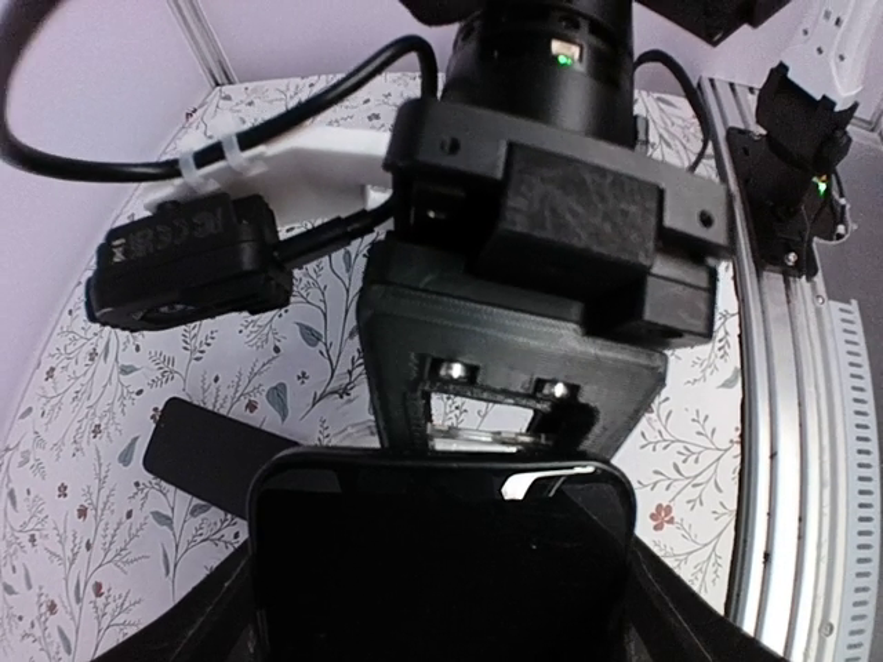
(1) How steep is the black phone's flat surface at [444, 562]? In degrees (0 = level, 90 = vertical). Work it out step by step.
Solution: Normal (right, down, forward): x=0.04, y=-0.01, z=-1.00
Up: x=-0.12, y=-0.46, z=-0.88
Result: 29°
